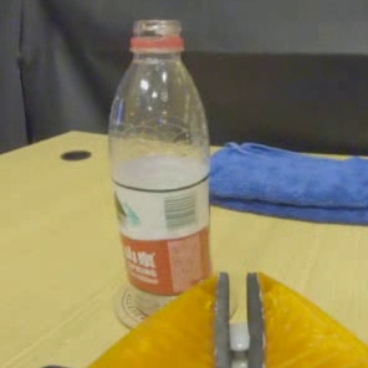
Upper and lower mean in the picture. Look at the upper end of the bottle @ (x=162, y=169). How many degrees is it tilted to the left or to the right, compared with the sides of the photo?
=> Left by 4 degrees.
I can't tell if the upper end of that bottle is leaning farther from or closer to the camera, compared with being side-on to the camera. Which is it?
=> Closer.
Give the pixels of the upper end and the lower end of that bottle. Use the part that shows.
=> (x=156, y=20) and (x=178, y=317)
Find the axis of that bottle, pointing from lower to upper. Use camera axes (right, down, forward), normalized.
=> (-0.05, -0.96, -0.28)
